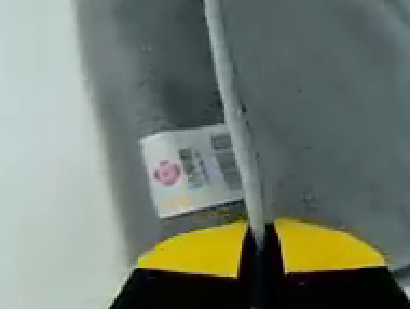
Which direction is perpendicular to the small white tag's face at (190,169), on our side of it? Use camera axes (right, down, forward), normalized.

(0.33, -0.41, -0.85)

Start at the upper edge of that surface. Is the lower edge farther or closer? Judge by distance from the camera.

Closer

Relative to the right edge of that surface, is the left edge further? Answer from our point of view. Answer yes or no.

No

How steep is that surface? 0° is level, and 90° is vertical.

1°

